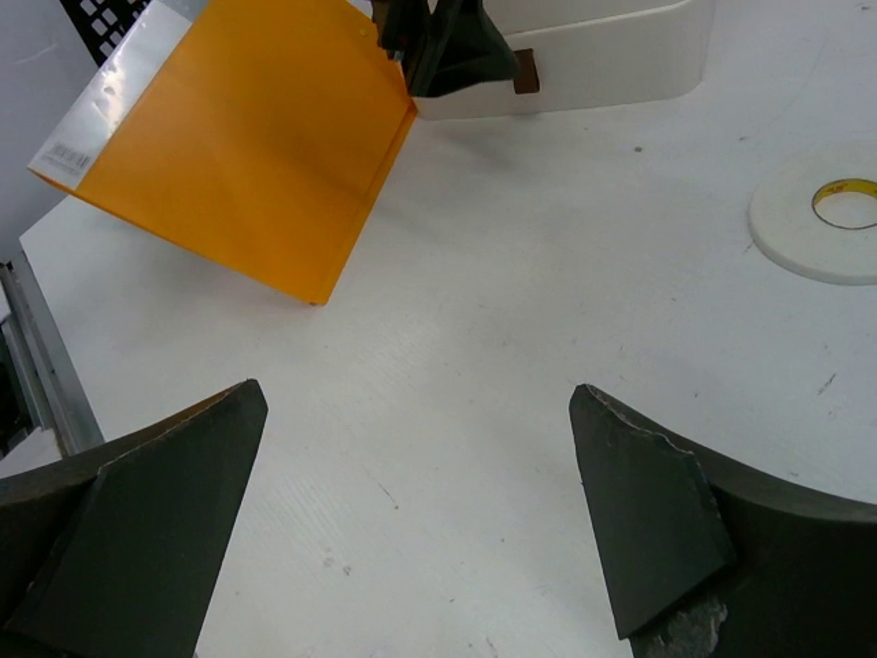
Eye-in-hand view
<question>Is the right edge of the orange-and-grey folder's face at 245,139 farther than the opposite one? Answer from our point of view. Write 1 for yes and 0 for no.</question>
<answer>1</answer>
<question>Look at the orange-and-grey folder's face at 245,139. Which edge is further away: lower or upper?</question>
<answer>the upper edge</answer>
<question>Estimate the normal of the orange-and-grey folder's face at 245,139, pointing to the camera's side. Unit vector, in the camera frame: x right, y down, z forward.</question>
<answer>(0.42, -0.23, -0.88)</answer>
